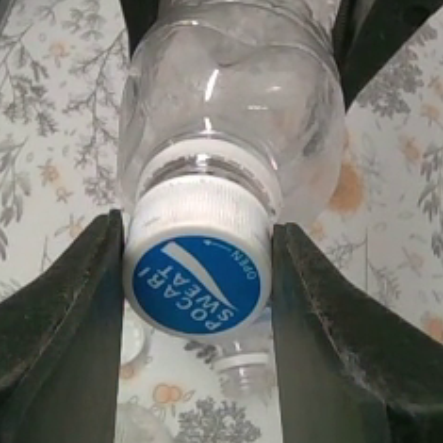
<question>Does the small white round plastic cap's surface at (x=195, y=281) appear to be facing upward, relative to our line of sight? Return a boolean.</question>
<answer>false</answer>
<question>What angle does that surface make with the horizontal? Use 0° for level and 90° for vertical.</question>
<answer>59 deg</answer>
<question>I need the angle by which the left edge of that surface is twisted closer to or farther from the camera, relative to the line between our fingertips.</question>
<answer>0 deg</answer>
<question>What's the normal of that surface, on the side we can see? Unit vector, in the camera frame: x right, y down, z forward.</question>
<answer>[0.01, 0.55, -0.84]</answer>
